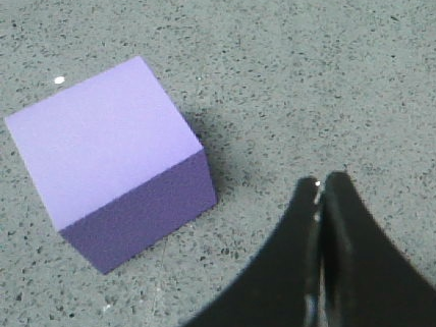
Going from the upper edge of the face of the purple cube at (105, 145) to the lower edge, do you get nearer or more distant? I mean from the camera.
Nearer.
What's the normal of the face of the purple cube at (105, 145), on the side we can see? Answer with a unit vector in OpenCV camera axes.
[-0.08, -0.43, -0.90]
